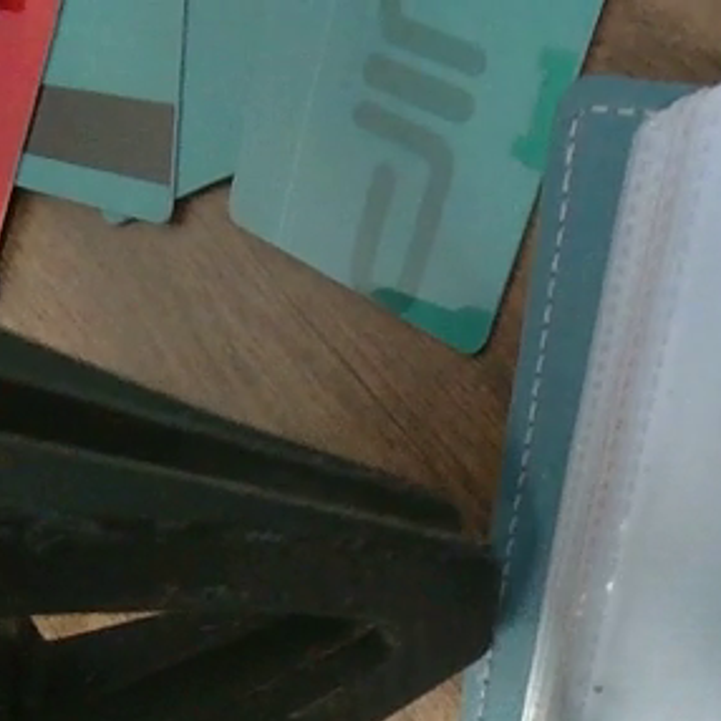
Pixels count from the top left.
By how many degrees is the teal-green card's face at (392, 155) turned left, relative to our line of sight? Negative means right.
42

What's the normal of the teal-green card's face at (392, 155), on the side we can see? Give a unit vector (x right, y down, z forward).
[-0.69, 0.01, -0.72]

